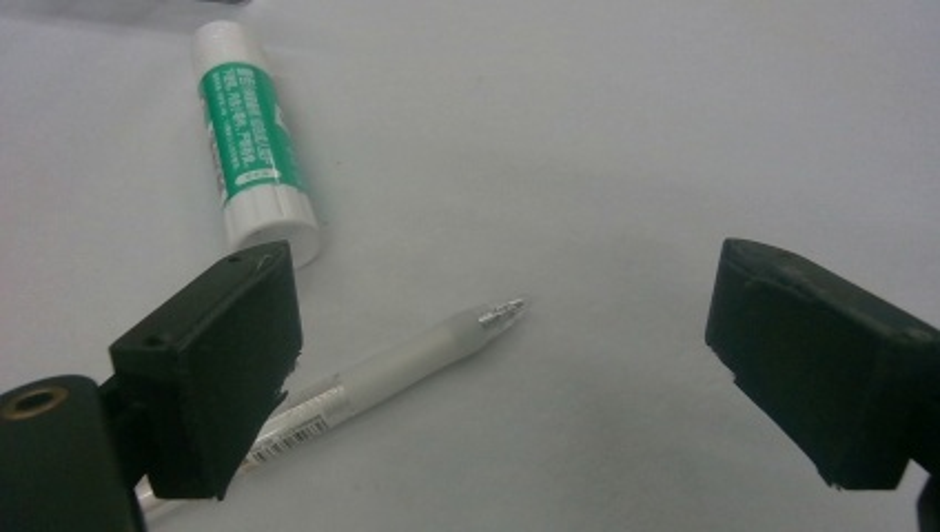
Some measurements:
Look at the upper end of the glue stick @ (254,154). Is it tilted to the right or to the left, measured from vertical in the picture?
to the left
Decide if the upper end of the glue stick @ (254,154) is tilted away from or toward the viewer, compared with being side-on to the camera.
away from the viewer
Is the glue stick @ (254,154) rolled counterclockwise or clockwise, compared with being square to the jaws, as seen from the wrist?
counterclockwise
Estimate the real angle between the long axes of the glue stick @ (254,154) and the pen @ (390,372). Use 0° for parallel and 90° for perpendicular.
86 degrees
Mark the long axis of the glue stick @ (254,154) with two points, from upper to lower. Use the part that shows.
(213,21) and (290,269)
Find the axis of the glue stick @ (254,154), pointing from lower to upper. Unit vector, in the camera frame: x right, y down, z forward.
[-0.41, -0.82, 0.41]
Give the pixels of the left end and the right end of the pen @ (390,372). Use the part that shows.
(233,454) and (526,301)
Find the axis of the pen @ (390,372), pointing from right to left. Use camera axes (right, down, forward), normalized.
[-0.88, 0.44, -0.18]
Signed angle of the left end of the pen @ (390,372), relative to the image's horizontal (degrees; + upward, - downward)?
-28
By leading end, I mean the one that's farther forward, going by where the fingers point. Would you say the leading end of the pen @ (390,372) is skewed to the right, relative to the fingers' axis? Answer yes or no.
yes
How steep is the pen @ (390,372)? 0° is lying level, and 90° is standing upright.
1 degree
